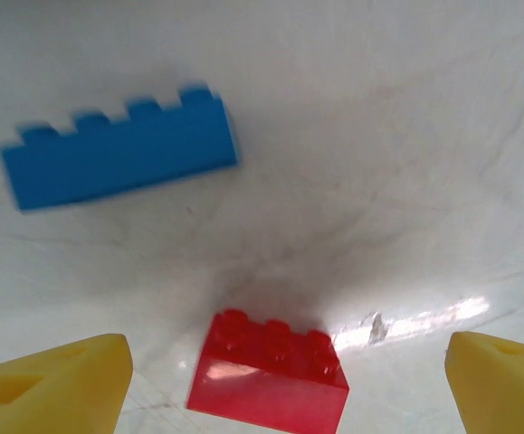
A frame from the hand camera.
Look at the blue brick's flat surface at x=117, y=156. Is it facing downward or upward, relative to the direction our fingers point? Up
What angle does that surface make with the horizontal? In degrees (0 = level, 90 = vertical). 2 degrees
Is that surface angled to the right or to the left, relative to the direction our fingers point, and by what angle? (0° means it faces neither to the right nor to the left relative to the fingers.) 2 degrees right
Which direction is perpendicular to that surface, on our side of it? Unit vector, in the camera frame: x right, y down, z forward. (-0.03, 0.08, -1.00)
